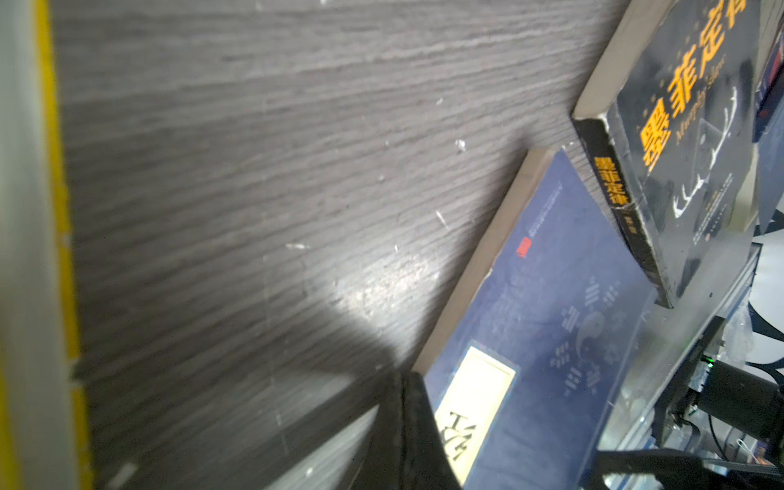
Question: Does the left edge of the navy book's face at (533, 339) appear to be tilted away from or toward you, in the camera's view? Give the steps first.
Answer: Normal (right, down, forward): [0.39, 0.18, -0.90]
Result: toward

